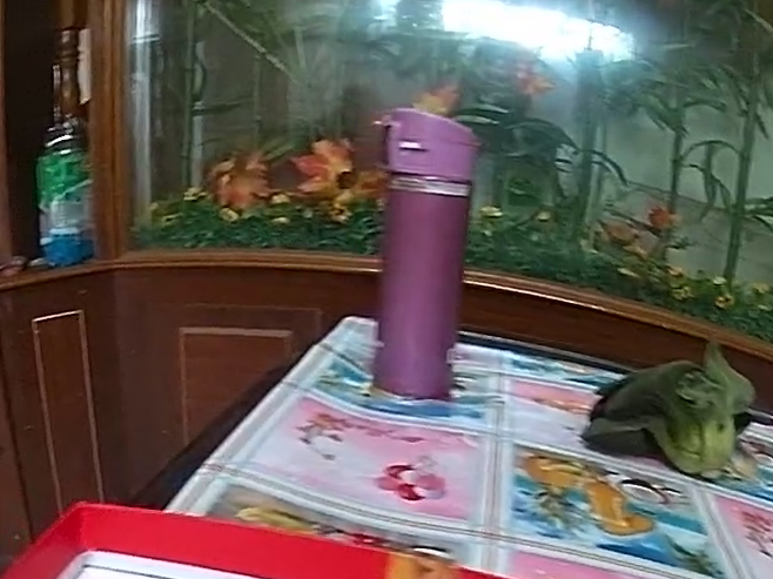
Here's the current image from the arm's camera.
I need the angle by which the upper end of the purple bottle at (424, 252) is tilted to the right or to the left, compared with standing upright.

3° left

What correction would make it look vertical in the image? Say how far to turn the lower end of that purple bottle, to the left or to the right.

turn it 5° right

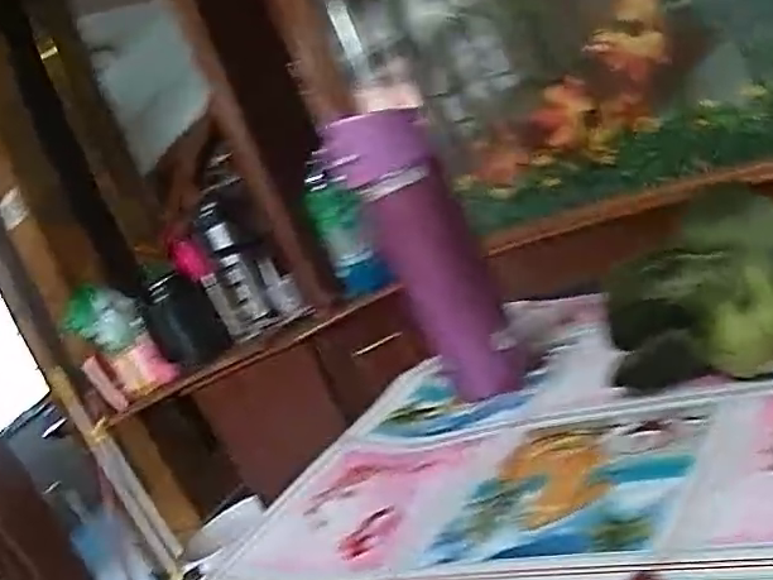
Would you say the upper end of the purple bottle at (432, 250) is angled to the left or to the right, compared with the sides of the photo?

left

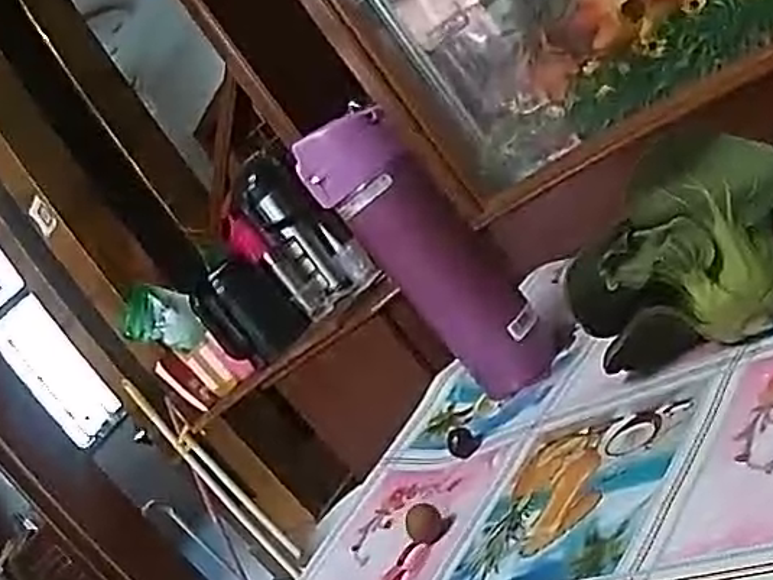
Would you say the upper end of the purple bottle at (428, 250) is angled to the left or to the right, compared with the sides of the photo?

left

